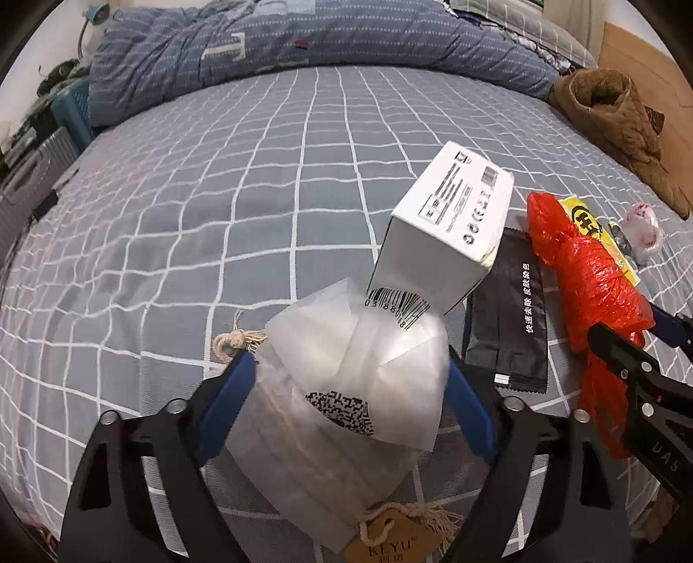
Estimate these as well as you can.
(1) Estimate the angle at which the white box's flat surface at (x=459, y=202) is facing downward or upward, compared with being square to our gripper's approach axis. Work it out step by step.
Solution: Normal (right, down, forward): [0.05, -0.46, -0.89]
Fingers: [-0.02, -0.25, 0.97]
Result: Up by 42 deg.
